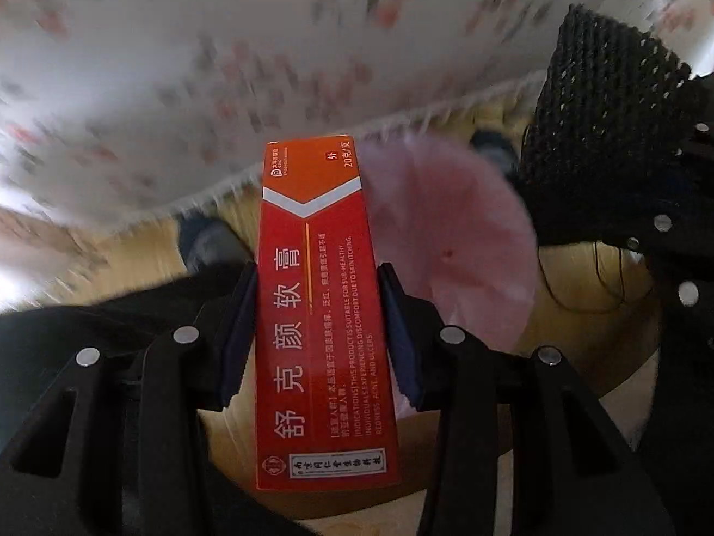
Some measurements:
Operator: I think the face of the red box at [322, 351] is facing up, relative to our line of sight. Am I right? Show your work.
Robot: Normal (right, down, forward): [0.00, -0.47, -0.88]
Result: yes
